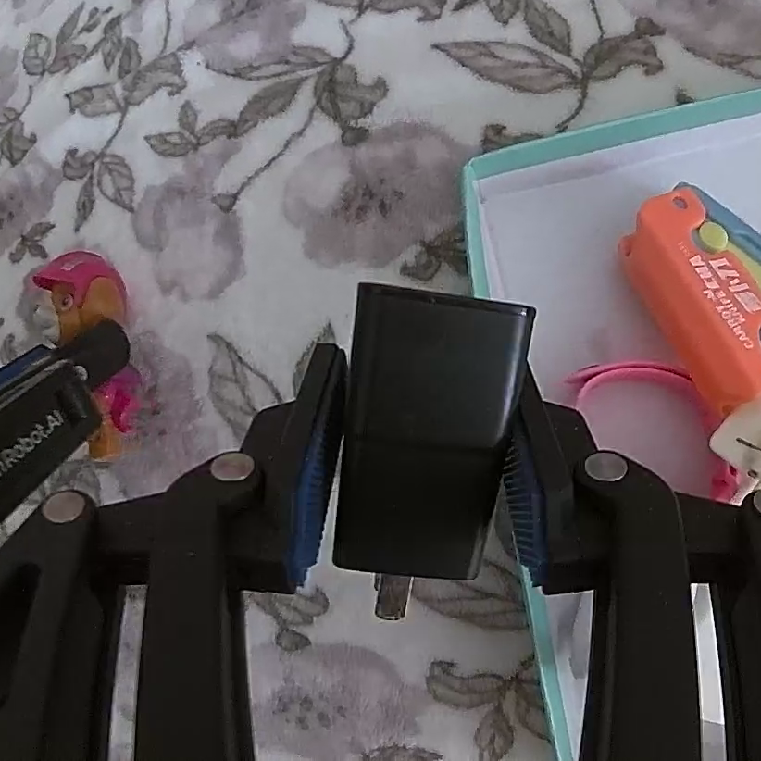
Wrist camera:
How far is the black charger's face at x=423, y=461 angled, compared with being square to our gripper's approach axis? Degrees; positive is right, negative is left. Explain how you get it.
Normal (right, down, forward): x=-0.10, y=0.25, z=-0.96
Fingers: x=0.05, y=-0.53, z=0.85
Result: -3
